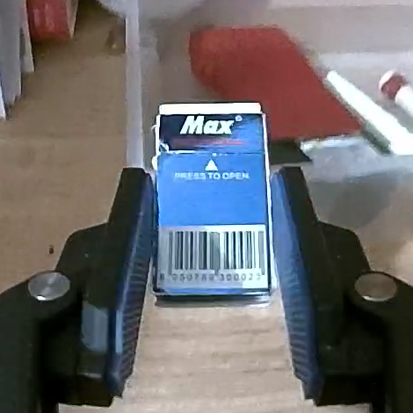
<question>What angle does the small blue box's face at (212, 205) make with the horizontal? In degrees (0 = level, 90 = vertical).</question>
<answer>15 deg</answer>
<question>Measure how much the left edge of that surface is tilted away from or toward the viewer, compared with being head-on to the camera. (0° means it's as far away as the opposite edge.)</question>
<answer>0 deg</answer>
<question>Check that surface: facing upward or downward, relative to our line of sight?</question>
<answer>Up</answer>
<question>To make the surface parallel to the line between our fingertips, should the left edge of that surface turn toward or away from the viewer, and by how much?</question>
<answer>Turn it 1 deg toward the viewer</answer>
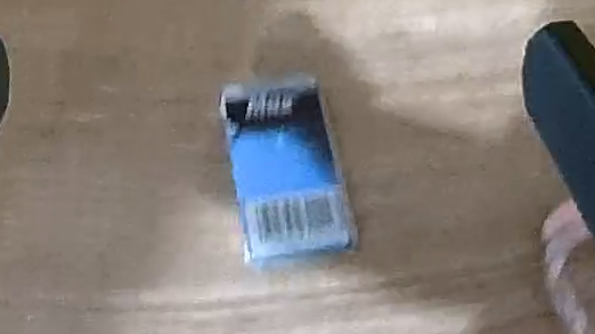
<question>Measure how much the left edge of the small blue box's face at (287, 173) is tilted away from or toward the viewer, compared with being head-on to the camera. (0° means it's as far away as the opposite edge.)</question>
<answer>3 deg toward</answer>
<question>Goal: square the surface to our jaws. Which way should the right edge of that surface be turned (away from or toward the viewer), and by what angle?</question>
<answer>Turn it 1 deg toward the viewer</answer>
